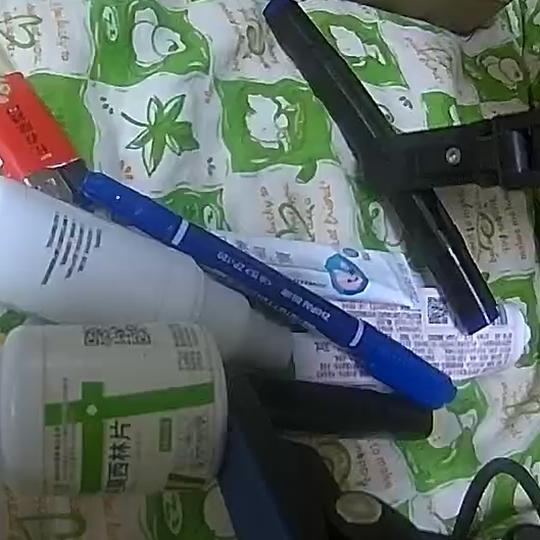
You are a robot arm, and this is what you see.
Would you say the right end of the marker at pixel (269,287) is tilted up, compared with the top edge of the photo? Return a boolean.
False

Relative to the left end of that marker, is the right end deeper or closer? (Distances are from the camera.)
Deeper.

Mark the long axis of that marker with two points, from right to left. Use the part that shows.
(452,398) and (83,179)

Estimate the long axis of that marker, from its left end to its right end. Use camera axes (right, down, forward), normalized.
x=0.82, y=0.48, z=0.32

